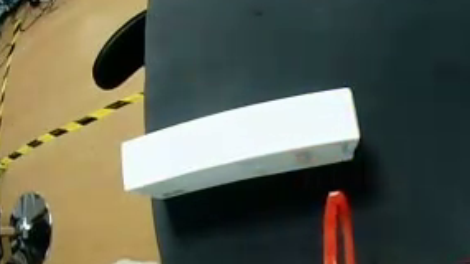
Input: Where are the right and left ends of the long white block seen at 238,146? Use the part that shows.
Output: 358,126 and 121,175
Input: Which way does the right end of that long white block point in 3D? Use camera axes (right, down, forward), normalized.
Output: [0.97, -0.19, -0.18]
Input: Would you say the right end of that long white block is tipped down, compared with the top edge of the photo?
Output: no
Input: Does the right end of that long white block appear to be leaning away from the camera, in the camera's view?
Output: no
